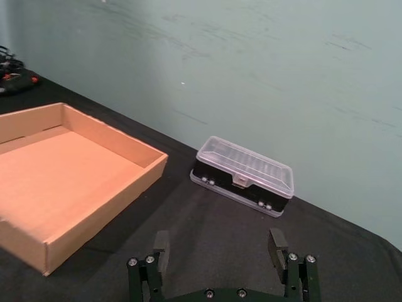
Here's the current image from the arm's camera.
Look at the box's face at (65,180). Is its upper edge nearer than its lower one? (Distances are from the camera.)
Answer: no
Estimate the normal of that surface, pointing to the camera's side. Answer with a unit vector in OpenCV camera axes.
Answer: (0.31, -0.84, -0.45)
